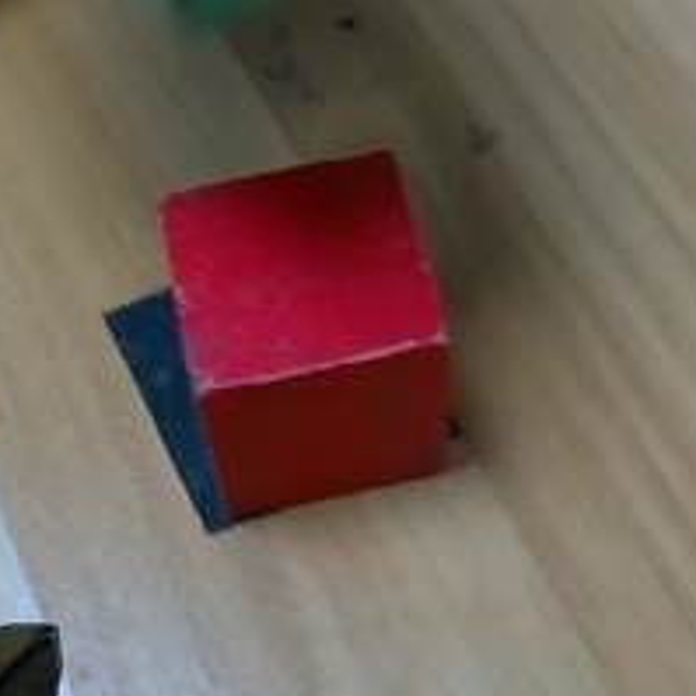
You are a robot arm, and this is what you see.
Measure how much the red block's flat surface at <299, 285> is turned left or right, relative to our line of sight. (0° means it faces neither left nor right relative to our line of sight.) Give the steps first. Normal (right, down, forward): (-0.05, -0.57, -0.82)
Result: 6 deg left
